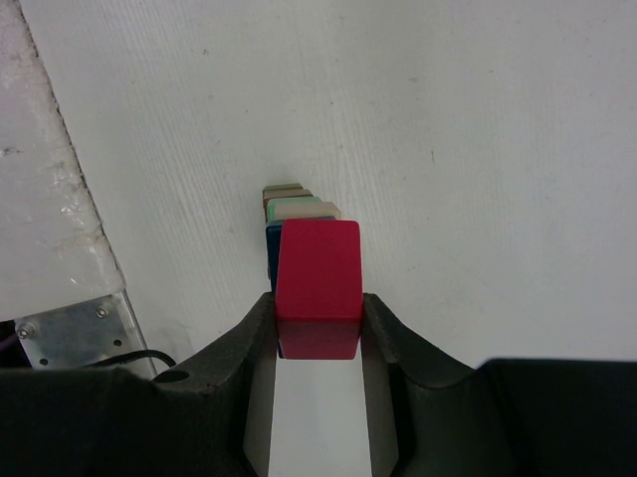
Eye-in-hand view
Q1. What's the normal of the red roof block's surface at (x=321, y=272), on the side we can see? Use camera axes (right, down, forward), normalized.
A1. (0.03, -0.51, -0.86)

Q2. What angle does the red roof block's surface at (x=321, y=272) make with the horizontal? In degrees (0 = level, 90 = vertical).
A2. 43 degrees

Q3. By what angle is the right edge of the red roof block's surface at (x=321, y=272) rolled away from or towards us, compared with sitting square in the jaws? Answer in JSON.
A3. {"direction": "away", "degrees": 3}

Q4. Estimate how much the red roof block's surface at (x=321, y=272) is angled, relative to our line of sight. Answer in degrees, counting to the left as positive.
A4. -3

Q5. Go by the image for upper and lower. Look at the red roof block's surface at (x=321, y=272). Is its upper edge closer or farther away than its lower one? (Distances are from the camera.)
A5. Farther away

